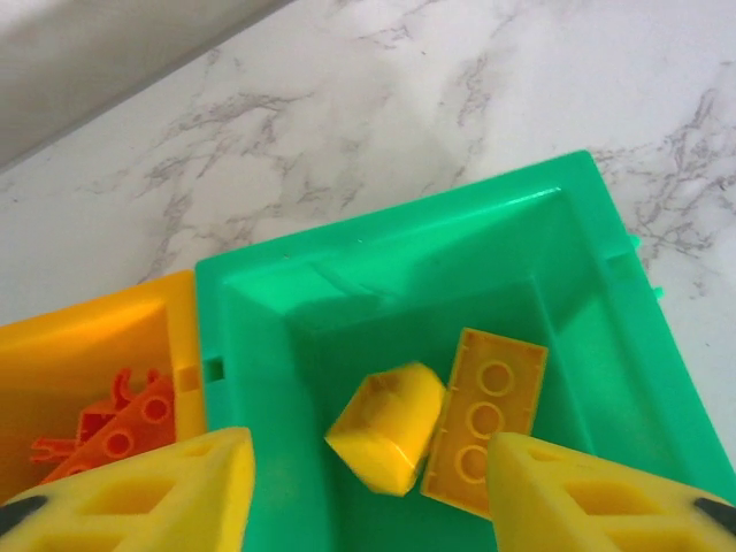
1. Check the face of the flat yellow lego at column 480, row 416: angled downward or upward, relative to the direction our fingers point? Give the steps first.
Normal (right, down, forward): [-0.21, -0.31, -0.93]
Fingers: [0.01, -0.41, 0.91]
Result: upward
